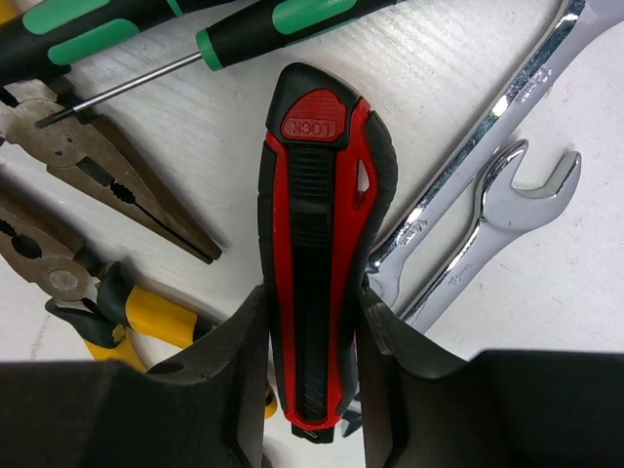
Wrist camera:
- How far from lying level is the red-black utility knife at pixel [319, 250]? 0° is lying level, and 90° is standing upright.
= 4 degrees.
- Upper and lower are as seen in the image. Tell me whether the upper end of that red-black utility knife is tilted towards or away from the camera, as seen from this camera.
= Towards.
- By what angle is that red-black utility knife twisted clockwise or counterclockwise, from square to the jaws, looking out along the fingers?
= 2 degrees clockwise.
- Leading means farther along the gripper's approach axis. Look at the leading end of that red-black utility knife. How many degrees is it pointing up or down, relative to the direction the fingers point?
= 70 degrees up.
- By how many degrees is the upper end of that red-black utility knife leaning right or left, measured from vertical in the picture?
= 2 degrees right.
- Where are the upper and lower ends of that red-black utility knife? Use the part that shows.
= [325, 64] and [313, 441]
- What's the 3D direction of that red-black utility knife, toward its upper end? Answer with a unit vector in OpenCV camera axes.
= [0.02, -0.89, -0.46]
